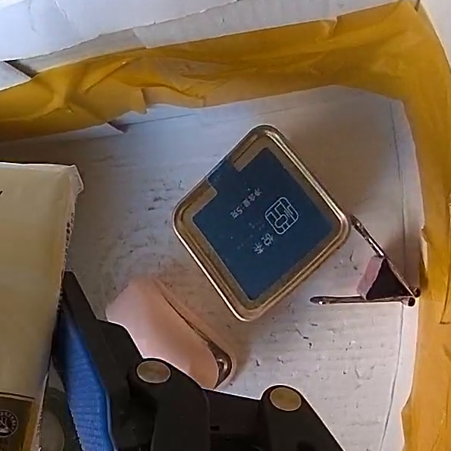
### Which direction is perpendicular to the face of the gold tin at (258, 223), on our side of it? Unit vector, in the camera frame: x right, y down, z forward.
(-0.14, -0.03, -0.99)

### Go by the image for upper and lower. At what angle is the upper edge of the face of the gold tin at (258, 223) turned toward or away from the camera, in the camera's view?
2 deg away from the camera

